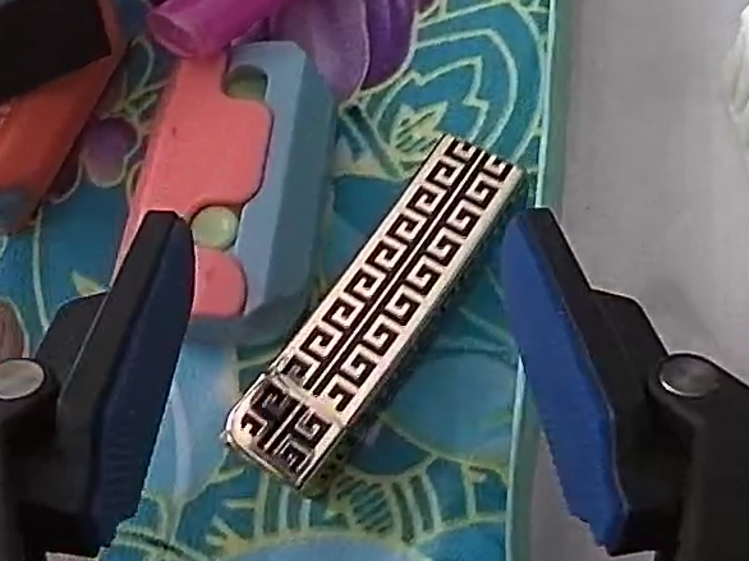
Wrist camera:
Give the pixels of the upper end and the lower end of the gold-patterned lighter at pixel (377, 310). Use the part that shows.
(489, 147) and (259, 467)
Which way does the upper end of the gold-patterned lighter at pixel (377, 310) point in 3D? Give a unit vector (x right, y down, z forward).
(0.56, -0.79, 0.23)
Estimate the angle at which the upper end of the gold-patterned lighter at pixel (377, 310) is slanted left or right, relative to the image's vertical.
right by 36 deg
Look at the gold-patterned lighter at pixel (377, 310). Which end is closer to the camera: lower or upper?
the lower end
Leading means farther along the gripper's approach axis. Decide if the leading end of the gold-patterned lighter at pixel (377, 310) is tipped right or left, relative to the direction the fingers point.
right
